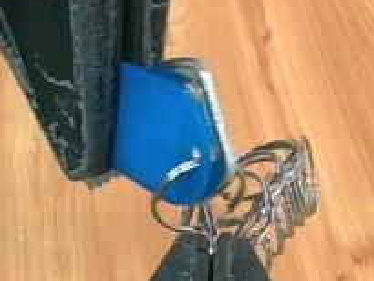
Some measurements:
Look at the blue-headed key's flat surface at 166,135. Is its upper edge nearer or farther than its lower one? Nearer.
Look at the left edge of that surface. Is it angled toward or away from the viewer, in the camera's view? Away from the viewer.
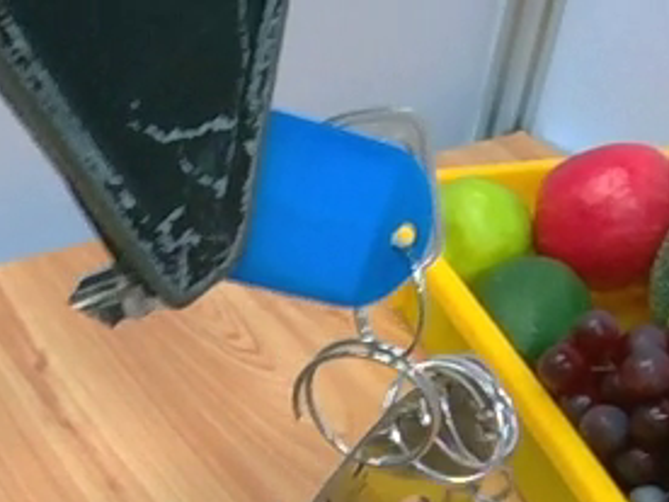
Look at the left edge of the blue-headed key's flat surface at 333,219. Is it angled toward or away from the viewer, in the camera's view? Toward the viewer.
